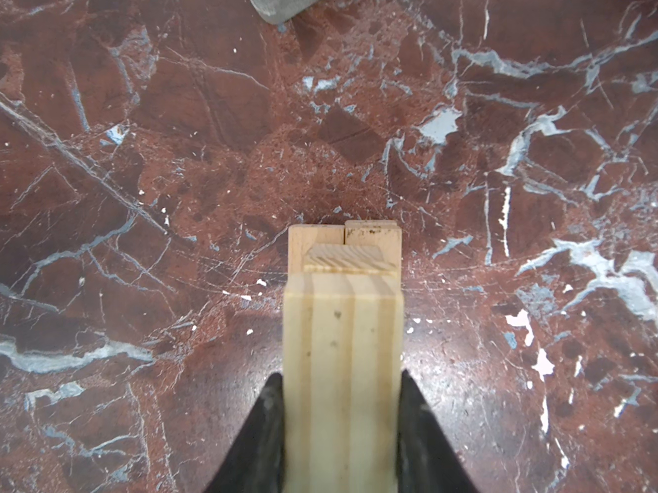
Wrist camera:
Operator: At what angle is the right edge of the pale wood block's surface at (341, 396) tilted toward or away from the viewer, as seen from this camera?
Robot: 2° toward the viewer
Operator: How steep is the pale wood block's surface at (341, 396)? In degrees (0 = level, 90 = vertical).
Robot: 2°
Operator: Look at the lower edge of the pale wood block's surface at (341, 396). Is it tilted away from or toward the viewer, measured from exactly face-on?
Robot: Away from the viewer
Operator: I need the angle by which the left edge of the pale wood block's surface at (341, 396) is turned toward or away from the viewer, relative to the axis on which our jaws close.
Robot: 3° away from the viewer
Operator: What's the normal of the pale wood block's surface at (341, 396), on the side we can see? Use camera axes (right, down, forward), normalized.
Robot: (-0.06, 0.14, -0.99)
